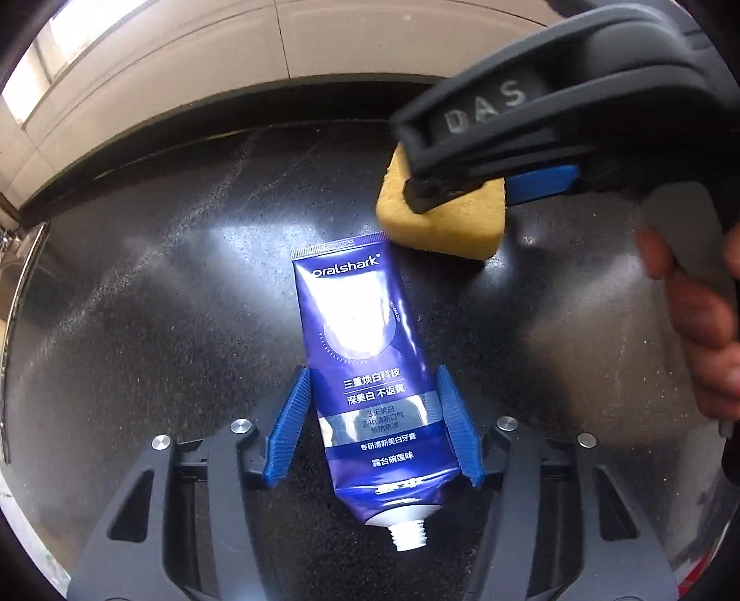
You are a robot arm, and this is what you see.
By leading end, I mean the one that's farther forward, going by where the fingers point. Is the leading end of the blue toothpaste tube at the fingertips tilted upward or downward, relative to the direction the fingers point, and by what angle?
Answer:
Up by 46°.
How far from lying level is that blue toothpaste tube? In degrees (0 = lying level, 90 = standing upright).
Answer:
6°.
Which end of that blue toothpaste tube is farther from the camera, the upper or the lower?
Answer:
Upper.
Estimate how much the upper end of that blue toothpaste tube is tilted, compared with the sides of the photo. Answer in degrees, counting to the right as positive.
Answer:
-15
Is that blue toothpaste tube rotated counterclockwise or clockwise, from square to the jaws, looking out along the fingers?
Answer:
CCW.
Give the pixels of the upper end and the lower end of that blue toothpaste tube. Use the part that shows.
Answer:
(335, 240) and (416, 547)
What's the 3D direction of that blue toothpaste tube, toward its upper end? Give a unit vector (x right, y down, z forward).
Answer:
x=-0.24, y=-0.85, z=0.47
